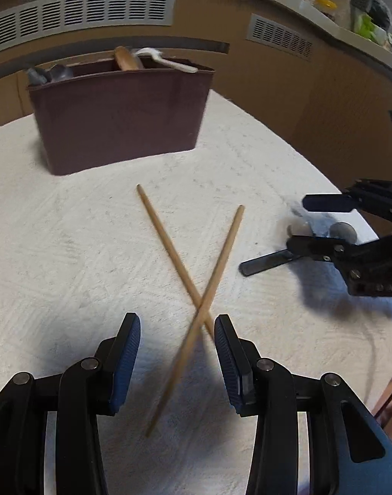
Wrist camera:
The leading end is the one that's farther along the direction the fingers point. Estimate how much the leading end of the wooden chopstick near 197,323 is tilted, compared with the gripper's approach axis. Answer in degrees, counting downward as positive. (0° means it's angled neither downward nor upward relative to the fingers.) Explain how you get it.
Ends: upper 241,205; lower 145,436
Axis, lower to upper (right, down, forward): [0.35, -0.74, 0.58]
Fingers: [-0.09, -0.22, 0.97]
Result: -41
